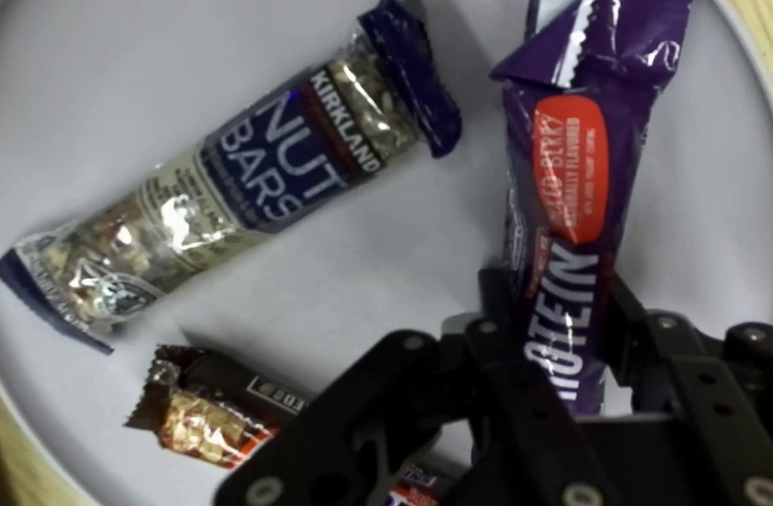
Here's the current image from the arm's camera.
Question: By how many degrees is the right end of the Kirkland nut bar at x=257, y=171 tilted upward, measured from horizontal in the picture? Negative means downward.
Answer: 33

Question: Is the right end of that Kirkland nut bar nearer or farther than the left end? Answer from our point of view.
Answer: Nearer

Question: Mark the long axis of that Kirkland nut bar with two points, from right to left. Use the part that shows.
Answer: x=439, y=52 and x=38, y=314

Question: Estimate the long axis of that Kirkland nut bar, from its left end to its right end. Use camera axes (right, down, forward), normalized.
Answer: (0.83, -0.49, -0.27)

